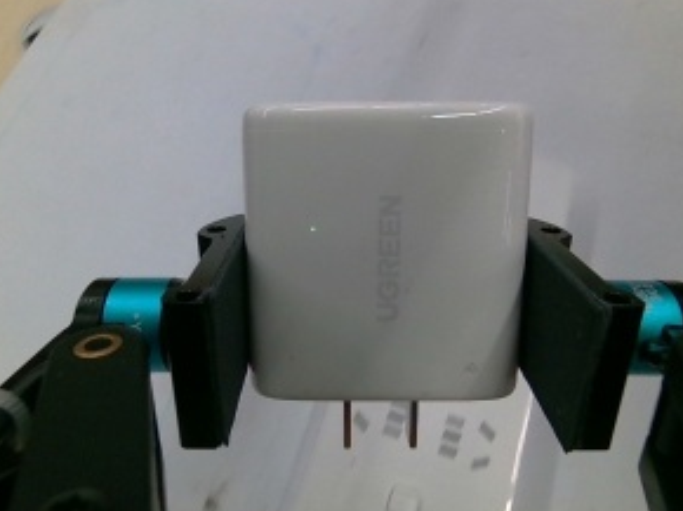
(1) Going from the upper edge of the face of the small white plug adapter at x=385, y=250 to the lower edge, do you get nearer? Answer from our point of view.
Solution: no
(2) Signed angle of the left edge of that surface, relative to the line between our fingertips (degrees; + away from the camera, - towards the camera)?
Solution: 2
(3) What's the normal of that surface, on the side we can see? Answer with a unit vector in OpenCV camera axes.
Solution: (-0.02, 0.16, -0.99)
